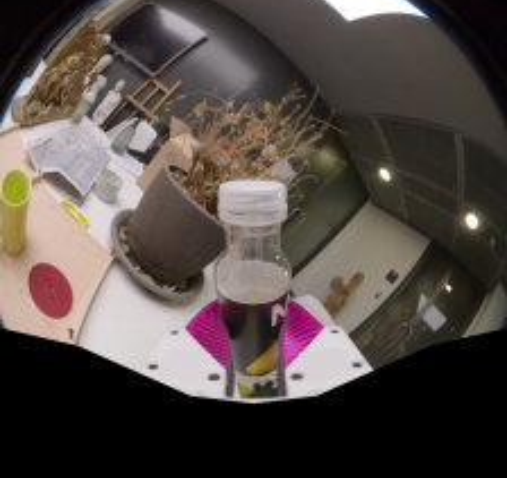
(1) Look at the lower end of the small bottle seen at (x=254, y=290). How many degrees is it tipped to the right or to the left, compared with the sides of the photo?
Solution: 0 degrees.
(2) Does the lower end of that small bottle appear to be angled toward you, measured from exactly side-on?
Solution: No.
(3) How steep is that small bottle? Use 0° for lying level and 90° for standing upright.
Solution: 44 degrees.
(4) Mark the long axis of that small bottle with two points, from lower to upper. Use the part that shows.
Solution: (x=254, y=396) and (x=254, y=180)
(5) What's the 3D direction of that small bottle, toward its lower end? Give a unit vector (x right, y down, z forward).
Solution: x=0.00, y=0.96, z=0.29
